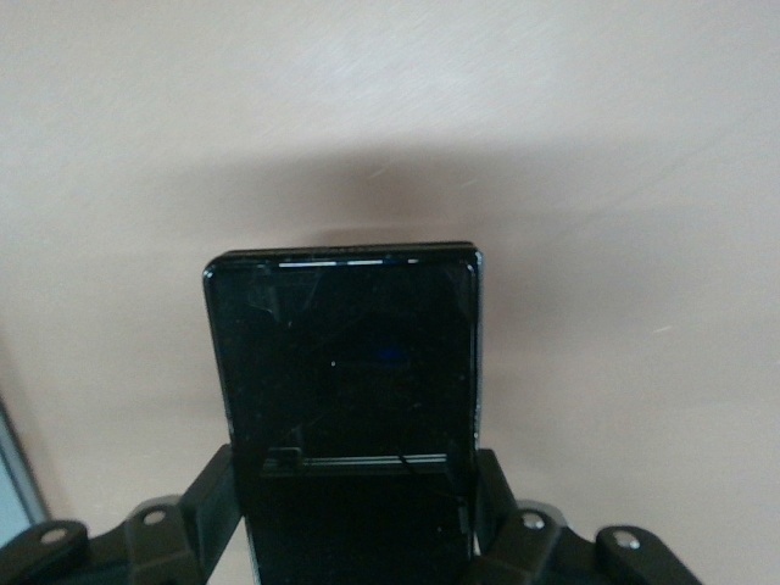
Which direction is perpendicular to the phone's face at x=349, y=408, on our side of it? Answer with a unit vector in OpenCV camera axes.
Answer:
[-0.04, 0.25, -0.97]
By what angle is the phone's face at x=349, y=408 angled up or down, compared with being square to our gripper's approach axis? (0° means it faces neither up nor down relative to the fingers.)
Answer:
8° down
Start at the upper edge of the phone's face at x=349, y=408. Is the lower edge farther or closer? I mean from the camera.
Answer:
farther
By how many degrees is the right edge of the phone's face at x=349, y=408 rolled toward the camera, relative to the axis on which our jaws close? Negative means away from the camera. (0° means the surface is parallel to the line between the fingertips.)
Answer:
2
